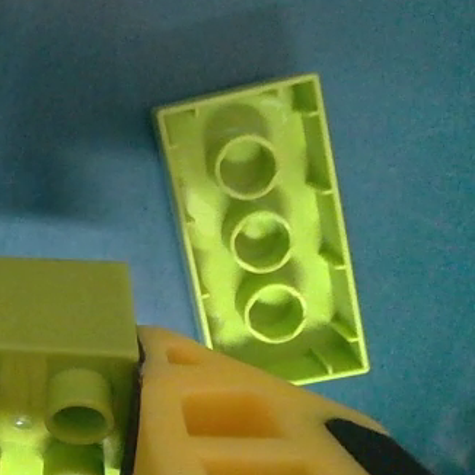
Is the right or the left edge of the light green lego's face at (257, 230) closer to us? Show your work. Normal (right, down, forward): (0.29, 0.30, -0.91)
Result: Left
